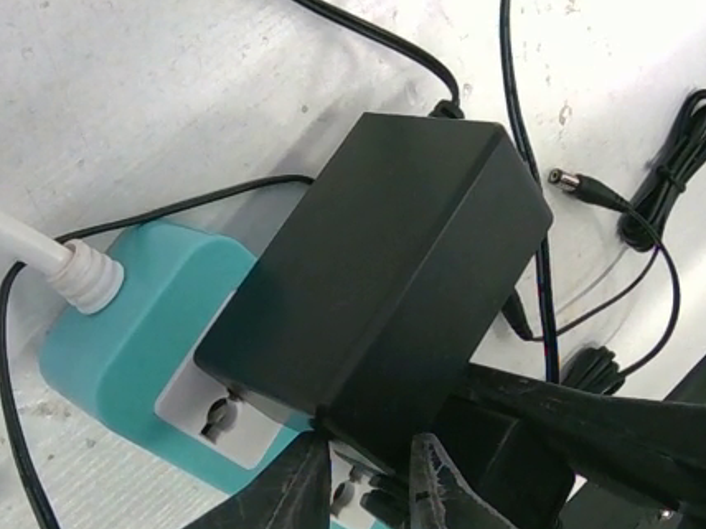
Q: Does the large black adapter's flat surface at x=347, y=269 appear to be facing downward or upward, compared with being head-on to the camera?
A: up
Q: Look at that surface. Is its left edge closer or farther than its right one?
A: farther
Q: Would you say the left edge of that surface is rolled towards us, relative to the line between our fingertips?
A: no
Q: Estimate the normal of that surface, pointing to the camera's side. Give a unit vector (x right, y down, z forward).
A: [-0.42, -0.54, -0.73]
